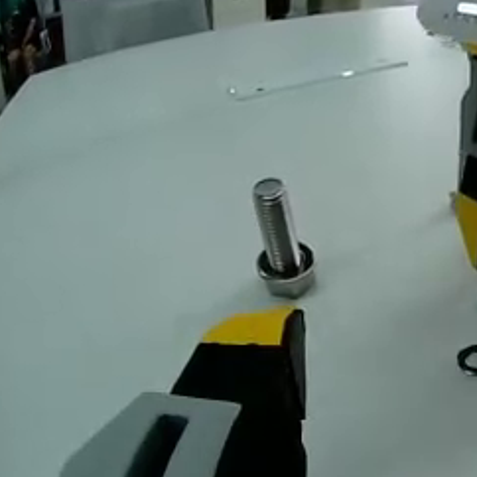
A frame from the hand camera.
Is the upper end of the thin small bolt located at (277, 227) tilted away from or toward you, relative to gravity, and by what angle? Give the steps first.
Ends: upper (266, 178); lower (289, 276)
Axis, lower to upper (right, down, forward): [-0.23, -0.81, -0.54]
Up: [-0.22, -0.78, -0.58]
Result: Away from me by 3 degrees.
